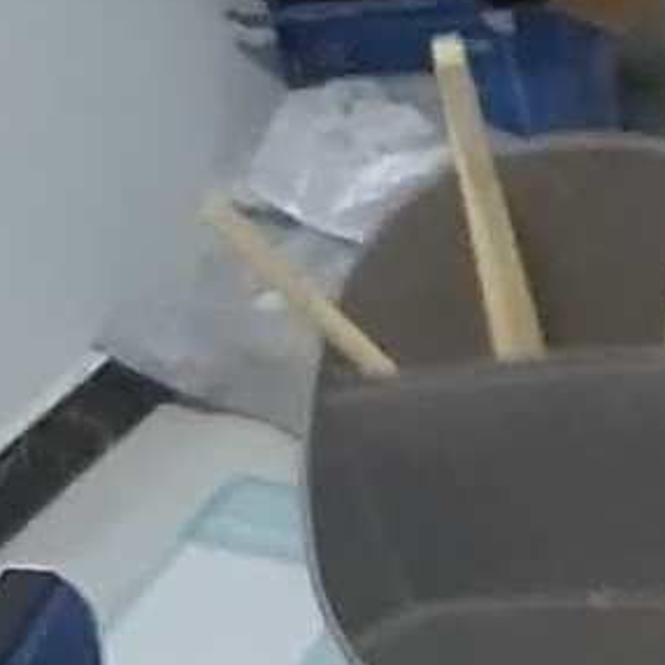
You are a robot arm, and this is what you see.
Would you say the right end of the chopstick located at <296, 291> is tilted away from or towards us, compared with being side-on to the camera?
Away.
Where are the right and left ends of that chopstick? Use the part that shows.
<387, 377> and <206, 204>
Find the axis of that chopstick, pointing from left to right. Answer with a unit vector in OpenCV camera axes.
(0.71, 0.67, 0.21)
